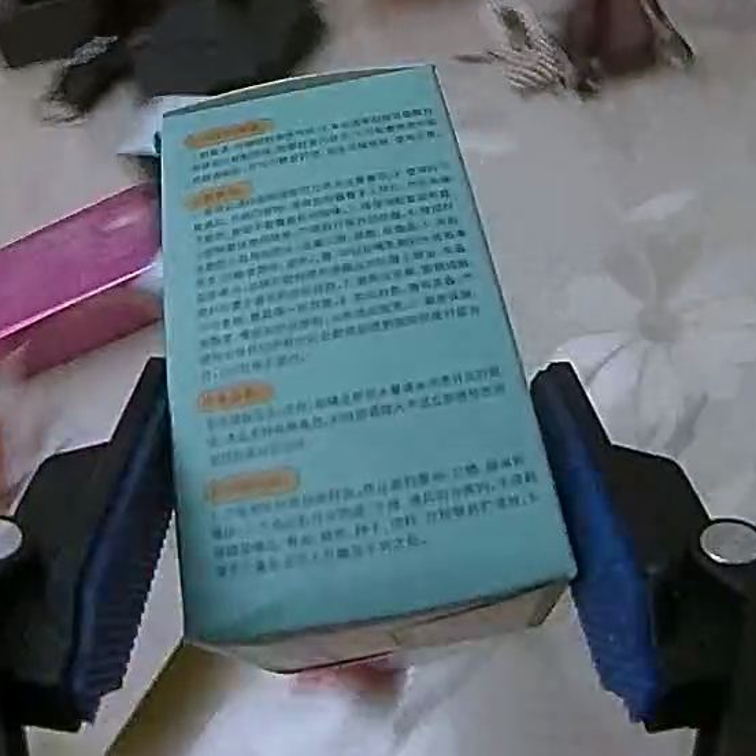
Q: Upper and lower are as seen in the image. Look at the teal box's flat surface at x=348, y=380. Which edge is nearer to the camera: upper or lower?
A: the lower edge
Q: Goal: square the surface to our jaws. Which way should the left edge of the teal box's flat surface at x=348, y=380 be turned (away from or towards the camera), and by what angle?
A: turn it towards the camera by 7 deg
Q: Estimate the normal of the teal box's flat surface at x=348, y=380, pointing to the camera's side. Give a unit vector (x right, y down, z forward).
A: (-0.10, -0.39, -0.92)
